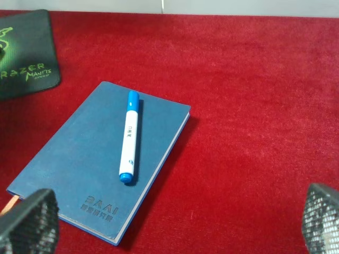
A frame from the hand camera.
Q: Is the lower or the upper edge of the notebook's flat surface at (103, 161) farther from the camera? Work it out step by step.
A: Normal (right, down, forward): x=-0.05, y=-0.64, z=-0.76
Result: Upper
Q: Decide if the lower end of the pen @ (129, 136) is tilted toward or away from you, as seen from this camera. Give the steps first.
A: Ends: lower (125, 182); upper (134, 91)
Axis, upper to lower (right, down, forward): x=0.00, y=0.76, z=-0.65
Result: Toward
